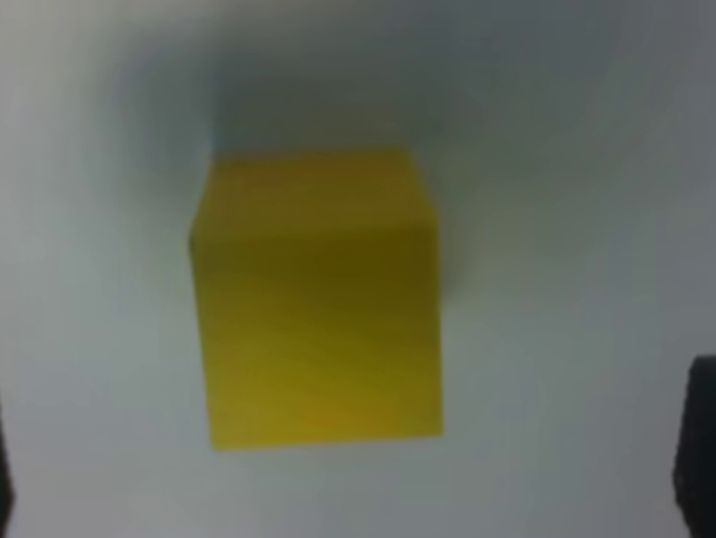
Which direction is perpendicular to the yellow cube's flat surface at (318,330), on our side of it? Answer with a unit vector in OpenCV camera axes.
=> [0.04, 0.36, -0.93]
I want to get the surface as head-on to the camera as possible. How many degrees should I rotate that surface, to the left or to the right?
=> 0 degrees
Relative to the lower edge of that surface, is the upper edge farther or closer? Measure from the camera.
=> Closer
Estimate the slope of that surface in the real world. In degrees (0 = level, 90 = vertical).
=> 4 degrees
